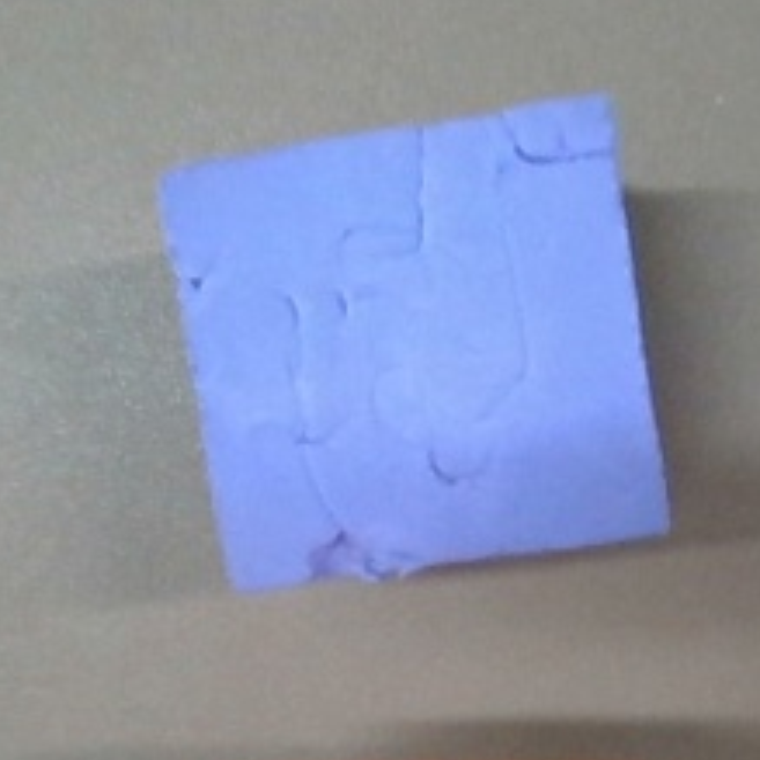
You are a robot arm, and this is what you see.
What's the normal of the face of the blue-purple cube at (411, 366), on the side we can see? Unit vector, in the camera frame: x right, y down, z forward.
x=-0.11, y=-0.05, z=-0.99
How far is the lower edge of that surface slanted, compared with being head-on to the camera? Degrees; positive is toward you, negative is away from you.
3
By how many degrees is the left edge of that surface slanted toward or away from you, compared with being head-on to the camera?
away by 5°
